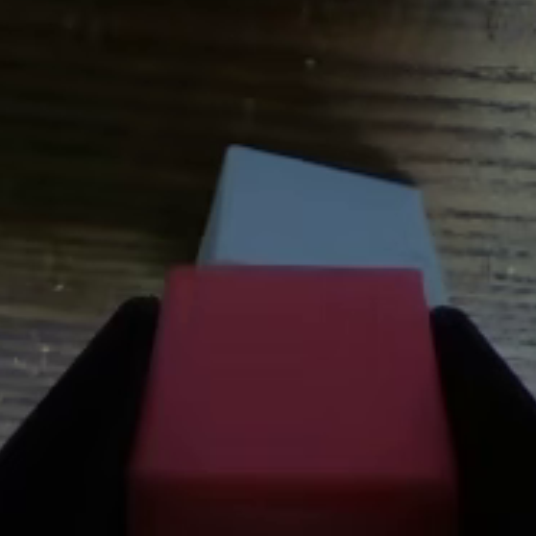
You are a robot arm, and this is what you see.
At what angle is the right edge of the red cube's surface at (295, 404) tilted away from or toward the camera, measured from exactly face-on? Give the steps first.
Normal (right, down, forward): x=0.02, y=-0.82, z=-0.57
Result: 3 deg away from the camera
